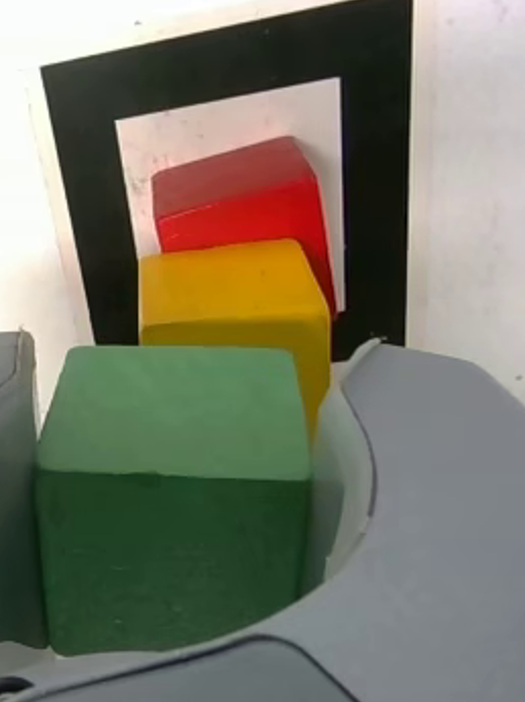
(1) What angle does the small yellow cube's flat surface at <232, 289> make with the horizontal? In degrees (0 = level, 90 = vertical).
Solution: 87 degrees
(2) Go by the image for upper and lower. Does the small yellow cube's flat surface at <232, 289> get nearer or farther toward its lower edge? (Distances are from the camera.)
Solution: Nearer
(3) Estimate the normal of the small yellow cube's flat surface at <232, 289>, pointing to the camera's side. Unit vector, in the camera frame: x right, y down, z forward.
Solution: [-0.05, -0.86, -0.51]
